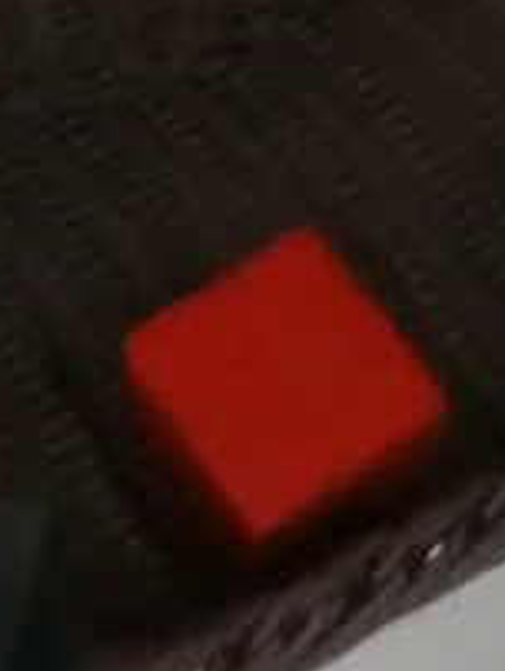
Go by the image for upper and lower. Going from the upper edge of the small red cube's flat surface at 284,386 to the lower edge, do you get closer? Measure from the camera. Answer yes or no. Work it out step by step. Normal (right, down, forward): x=0.04, y=-0.31, z=-0.95
Result: yes
